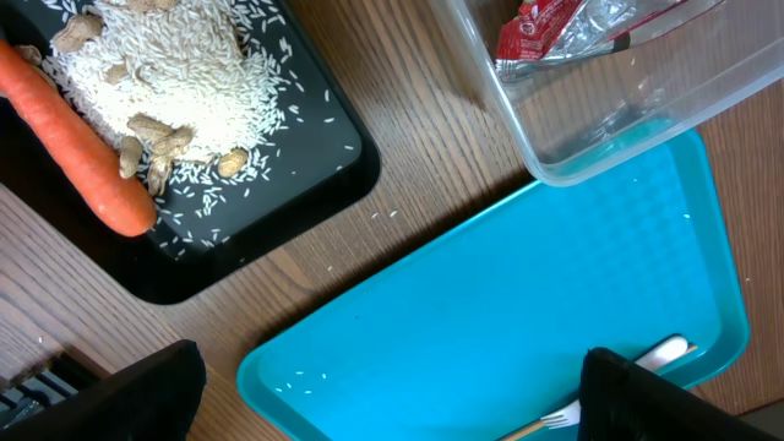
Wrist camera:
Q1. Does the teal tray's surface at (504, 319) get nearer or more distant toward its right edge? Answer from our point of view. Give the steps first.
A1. Normal (right, down, forward): (0.10, 0.44, -0.89)
Result: more distant

